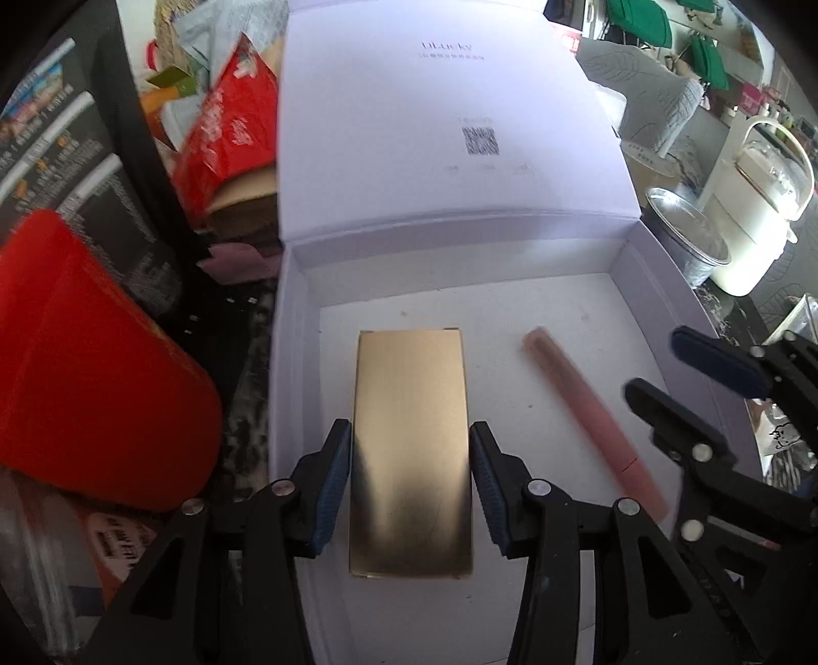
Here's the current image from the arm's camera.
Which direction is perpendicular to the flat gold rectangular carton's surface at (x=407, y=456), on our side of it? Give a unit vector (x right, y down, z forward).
x=-0.01, y=-0.52, z=-0.85
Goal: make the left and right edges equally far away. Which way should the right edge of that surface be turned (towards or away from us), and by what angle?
turn it 1 degree away from us
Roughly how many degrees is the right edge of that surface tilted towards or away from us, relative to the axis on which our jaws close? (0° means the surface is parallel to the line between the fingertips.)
2 degrees towards us
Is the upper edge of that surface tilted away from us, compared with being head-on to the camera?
yes
